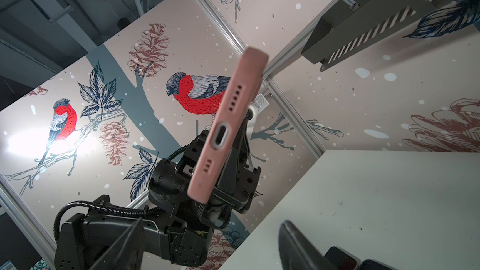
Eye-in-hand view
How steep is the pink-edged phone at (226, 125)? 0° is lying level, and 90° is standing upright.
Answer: 25 degrees
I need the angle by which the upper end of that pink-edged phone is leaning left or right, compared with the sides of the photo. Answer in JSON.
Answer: {"direction": "right", "degrees": 24}
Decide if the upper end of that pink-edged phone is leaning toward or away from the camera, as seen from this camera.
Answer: Toward
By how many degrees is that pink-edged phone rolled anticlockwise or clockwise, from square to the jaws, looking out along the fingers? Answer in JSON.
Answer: {"direction": "clockwise", "degrees": 25}
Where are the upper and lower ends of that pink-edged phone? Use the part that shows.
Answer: (260, 50) and (193, 199)
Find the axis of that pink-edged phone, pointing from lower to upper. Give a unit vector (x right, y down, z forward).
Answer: x=0.44, y=-0.88, z=-0.18
